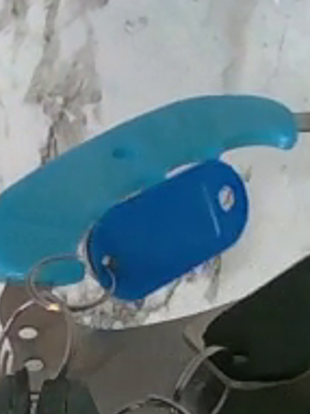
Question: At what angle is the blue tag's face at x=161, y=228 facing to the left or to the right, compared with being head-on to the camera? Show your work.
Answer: Normal (right, down, forward): x=0.56, y=-0.20, z=-0.81
Result: to the right by 35 degrees

